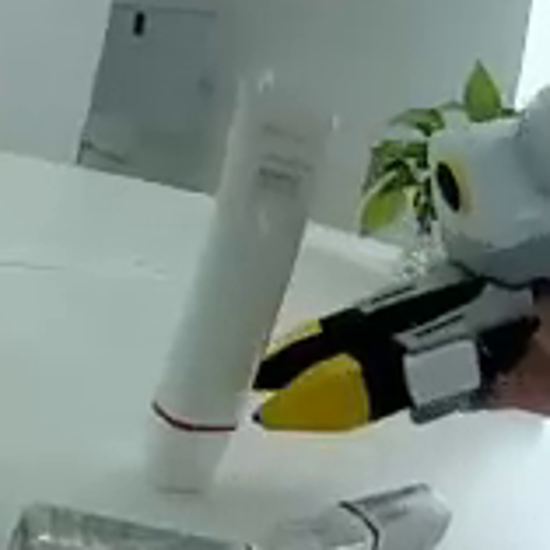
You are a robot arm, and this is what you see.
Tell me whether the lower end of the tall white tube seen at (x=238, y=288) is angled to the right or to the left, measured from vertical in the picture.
Left

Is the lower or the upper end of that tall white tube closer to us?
Upper

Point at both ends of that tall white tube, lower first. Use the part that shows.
(x=164, y=489) and (x=292, y=82)

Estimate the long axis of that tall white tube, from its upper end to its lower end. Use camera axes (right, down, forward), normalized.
(-0.32, 0.93, 0.16)

